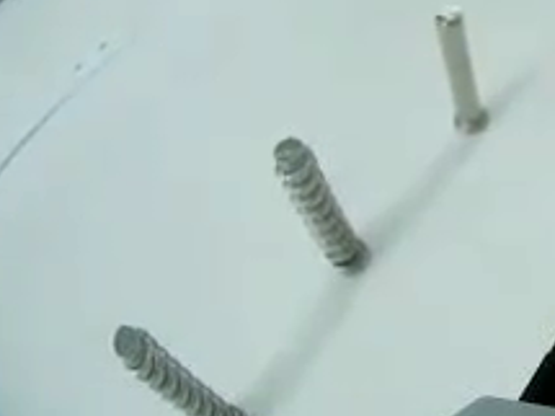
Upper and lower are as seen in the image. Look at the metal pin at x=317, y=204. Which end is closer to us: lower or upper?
upper
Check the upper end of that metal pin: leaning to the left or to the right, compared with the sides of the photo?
left
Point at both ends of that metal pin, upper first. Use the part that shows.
x=284, y=139 and x=354, y=266
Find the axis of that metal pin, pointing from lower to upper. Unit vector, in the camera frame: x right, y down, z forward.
[-0.42, -0.65, -0.63]
